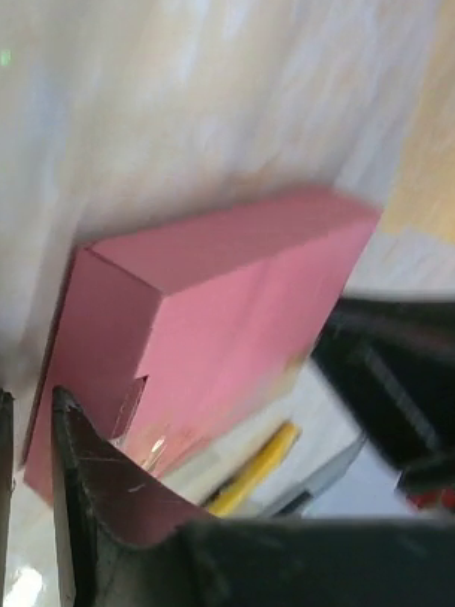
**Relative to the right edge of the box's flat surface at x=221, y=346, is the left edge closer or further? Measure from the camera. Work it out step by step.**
Normal (right, down, forward): [0.79, 0.50, -0.34]
Result: Closer

